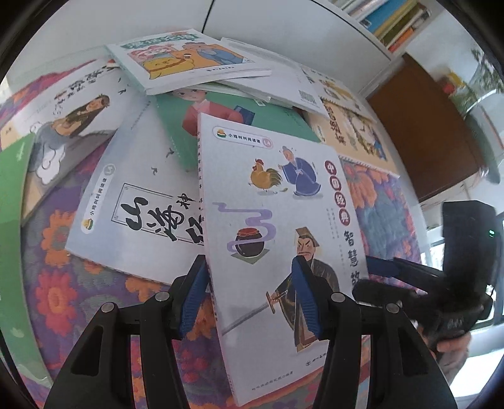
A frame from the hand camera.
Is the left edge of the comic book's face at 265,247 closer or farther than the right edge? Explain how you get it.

Normal (right, down, forward): [0.42, -0.29, -0.86]
Result: closer

